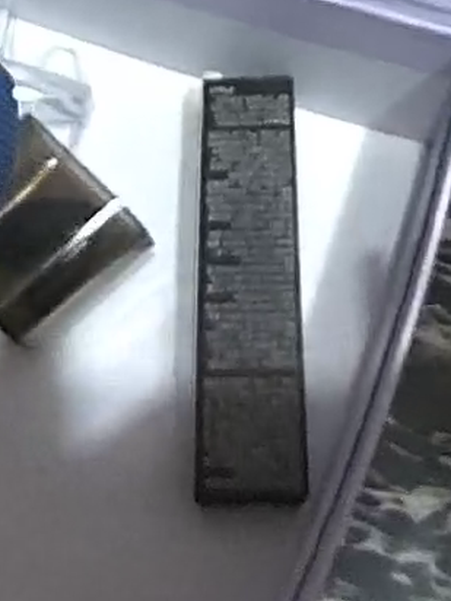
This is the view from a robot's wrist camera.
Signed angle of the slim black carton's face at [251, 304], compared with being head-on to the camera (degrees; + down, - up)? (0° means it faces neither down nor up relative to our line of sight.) -19
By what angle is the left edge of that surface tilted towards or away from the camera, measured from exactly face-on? Away from the camera by 1°.
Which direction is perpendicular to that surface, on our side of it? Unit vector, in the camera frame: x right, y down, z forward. x=-0.04, y=-0.33, z=-0.94
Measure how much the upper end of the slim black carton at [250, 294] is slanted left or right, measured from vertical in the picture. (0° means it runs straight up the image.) Left by 1°.
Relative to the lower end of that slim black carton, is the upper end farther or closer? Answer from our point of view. Farther.
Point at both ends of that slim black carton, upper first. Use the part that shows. [247, 77] and [254, 508]
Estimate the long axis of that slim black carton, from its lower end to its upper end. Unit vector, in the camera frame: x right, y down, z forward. x=0.00, y=-0.94, z=0.33
